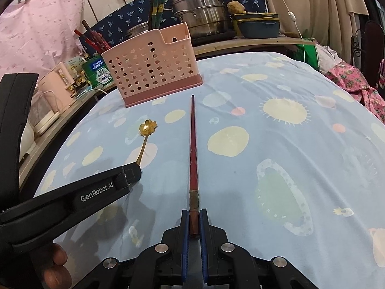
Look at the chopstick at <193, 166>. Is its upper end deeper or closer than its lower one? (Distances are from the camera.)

Deeper

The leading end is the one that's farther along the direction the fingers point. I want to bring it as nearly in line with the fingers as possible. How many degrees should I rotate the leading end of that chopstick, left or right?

Turn it right by 1 degree

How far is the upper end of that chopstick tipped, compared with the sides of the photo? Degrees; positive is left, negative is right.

1

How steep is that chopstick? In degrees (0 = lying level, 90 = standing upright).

1 degree

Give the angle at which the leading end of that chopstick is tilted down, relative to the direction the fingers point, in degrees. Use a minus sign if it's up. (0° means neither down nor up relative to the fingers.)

-33

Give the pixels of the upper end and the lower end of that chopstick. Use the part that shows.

<193, 95> and <194, 237>

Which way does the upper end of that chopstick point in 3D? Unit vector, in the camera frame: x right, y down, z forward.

[0.00, -0.62, 0.78]

